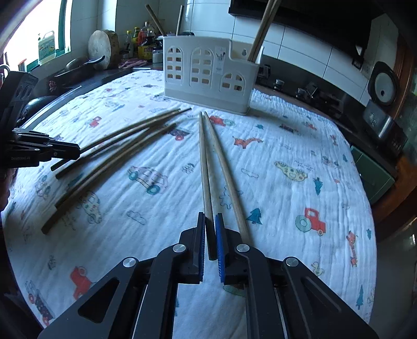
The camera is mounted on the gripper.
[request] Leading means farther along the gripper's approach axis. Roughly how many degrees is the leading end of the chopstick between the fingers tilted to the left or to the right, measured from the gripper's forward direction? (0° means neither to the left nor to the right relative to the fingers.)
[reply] 5° left
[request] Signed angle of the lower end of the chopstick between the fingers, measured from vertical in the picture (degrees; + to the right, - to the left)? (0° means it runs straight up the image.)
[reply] 5
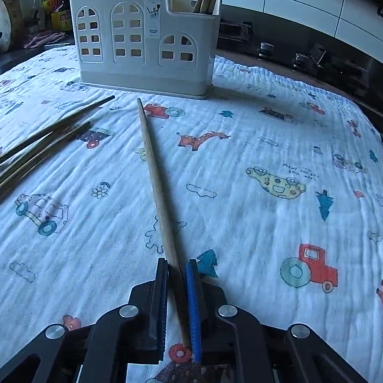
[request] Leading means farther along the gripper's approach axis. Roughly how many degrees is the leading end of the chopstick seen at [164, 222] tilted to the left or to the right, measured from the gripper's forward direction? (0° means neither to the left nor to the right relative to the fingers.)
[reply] 14° left
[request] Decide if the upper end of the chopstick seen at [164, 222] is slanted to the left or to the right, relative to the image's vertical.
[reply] left
